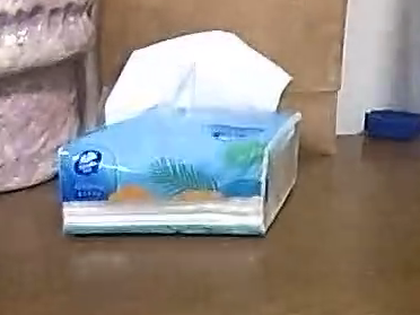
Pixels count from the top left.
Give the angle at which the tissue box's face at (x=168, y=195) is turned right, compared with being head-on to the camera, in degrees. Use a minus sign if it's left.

-19

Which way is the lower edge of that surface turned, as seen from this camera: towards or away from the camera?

Away from the camera

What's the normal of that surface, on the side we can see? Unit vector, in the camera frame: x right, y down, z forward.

x=-0.26, y=0.27, z=-0.93

